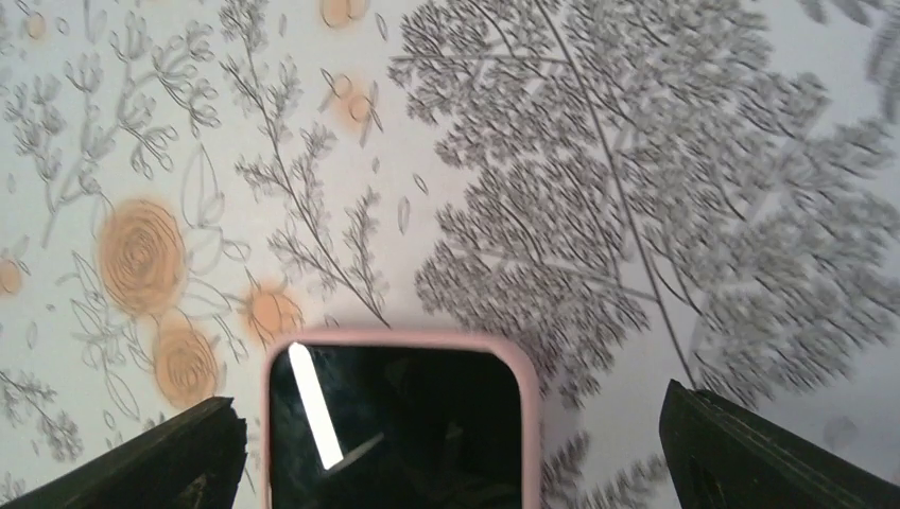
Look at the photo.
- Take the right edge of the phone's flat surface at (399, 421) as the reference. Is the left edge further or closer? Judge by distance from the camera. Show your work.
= Normal (right, down, forward): [-0.25, 0.03, -0.97]
Result: Further
